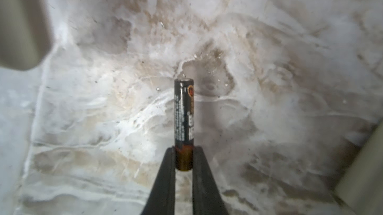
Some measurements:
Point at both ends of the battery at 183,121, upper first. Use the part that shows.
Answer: 184,78 and 183,170
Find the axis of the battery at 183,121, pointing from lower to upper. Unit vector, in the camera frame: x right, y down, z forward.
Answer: [0.02, -0.98, -0.18]
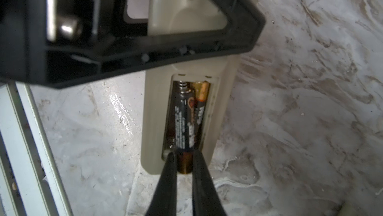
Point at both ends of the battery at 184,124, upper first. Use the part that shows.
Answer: 183,81 and 185,173
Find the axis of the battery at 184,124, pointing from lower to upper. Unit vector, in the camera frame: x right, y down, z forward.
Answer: [-0.01, -0.90, -0.44]
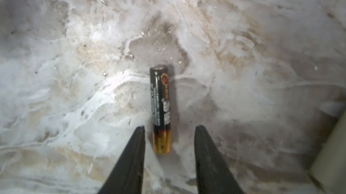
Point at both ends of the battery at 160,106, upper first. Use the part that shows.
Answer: 159,65 and 163,154
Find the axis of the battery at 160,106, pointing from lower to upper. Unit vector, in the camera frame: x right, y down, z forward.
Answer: [-0.04, -0.93, -0.36]
